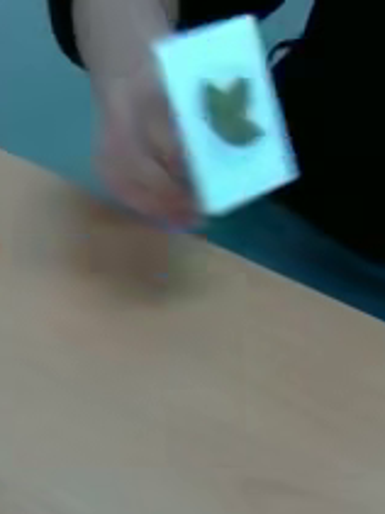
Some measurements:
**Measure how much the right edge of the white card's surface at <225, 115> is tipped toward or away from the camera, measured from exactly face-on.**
away from the camera by 24°

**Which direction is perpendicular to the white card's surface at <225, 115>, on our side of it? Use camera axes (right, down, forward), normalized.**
x=0.38, y=-0.06, z=-0.92

